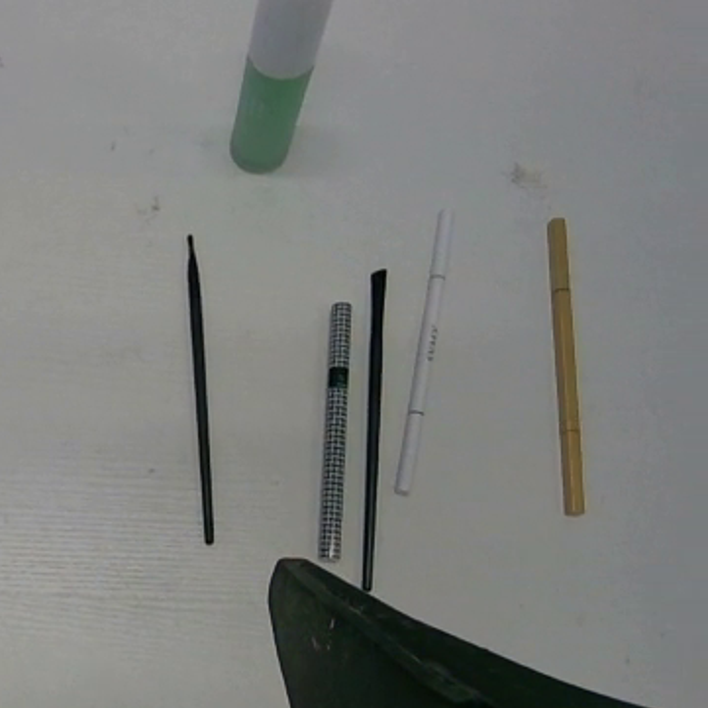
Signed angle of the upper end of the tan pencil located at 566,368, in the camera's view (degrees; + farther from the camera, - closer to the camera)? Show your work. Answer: Ends: upper 555,218; lower 576,514
Axis, lower to upper (right, down, forward): x=-0.03, y=-0.92, z=0.38
Result: 21
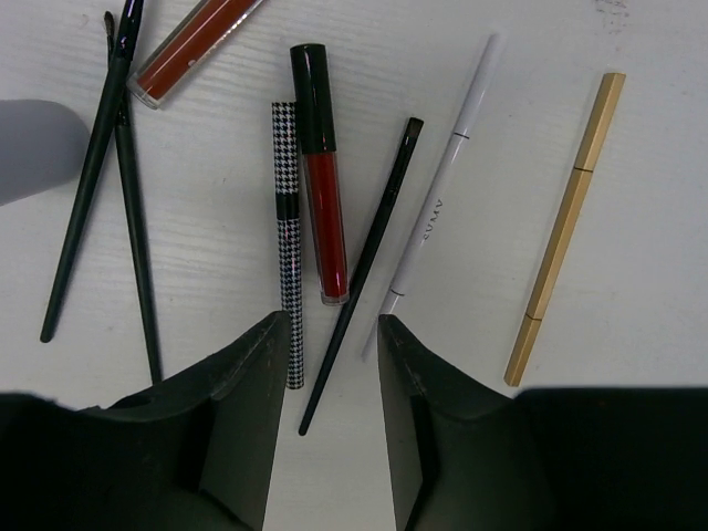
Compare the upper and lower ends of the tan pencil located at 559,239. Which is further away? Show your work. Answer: Ends: upper 615,73; lower 509,385
Axis, lower to upper (right, down, forward): x=0.17, y=-0.93, z=-0.32
Result: The lower end
